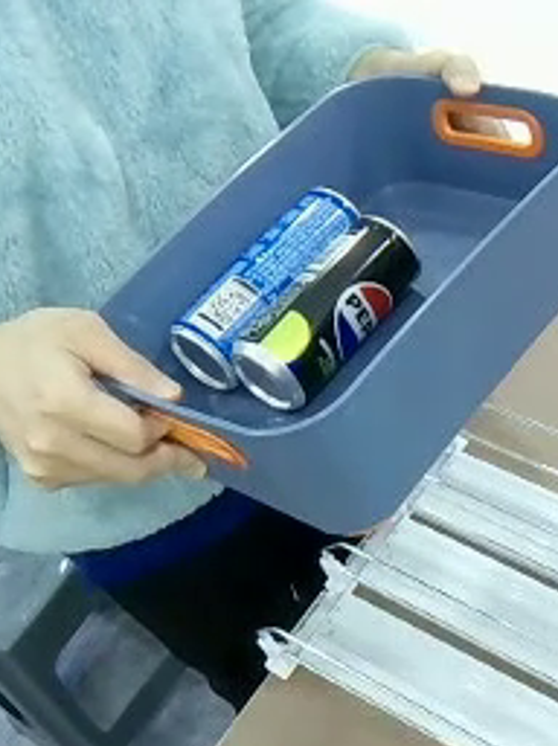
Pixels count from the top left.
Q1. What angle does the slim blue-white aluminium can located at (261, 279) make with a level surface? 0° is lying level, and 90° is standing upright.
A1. 3°

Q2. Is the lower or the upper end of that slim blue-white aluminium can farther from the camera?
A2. upper

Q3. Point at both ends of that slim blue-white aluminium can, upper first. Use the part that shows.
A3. (345, 196) and (180, 364)

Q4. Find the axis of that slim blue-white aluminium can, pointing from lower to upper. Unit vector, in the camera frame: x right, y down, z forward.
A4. x=0.64, y=-0.71, z=0.31

